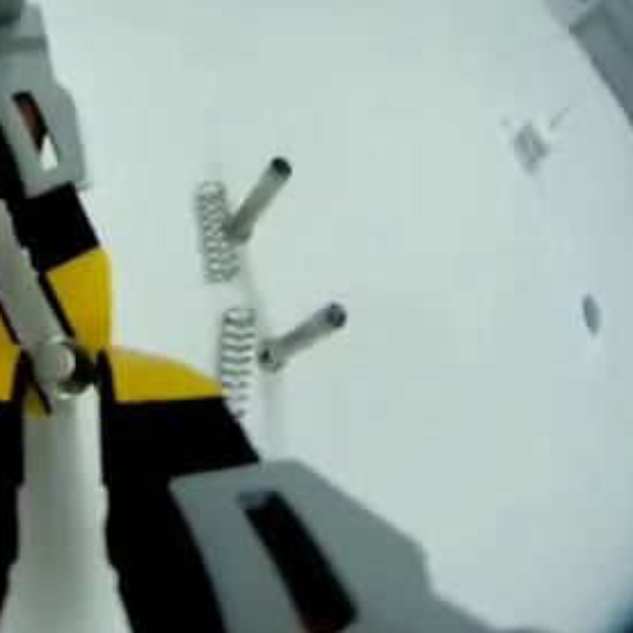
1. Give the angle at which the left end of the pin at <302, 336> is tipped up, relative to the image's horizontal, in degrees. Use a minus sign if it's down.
-31
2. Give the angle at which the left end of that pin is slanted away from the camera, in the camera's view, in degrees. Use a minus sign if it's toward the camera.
56
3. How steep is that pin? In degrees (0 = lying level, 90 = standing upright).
89 degrees
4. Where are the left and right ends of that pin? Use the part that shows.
<258, 362> and <345, 309>
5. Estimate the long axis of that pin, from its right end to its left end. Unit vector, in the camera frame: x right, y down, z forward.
[-0.51, 0.33, 0.79]
